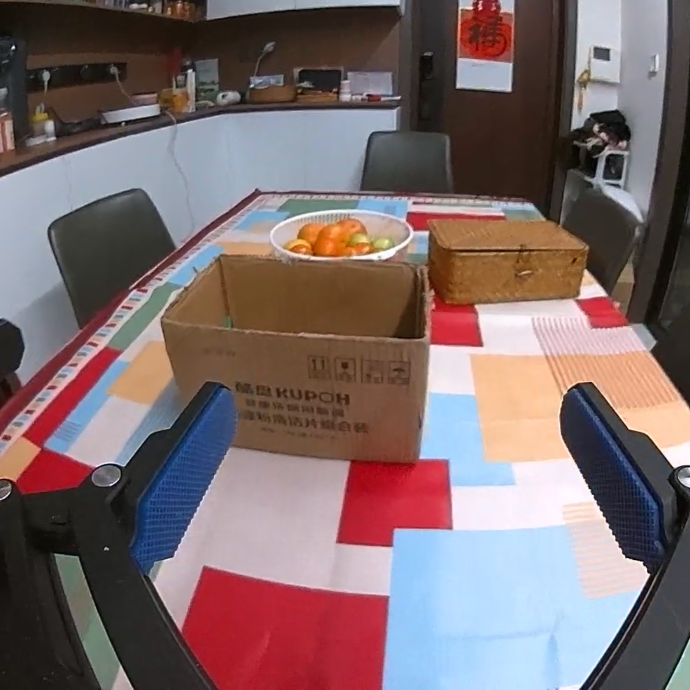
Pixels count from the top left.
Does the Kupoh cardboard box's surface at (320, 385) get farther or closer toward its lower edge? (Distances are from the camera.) Farther
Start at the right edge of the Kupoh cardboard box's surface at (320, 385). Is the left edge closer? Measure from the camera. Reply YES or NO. NO
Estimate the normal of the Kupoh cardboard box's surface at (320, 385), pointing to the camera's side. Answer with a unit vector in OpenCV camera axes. [-0.15, 0.57, -0.80]
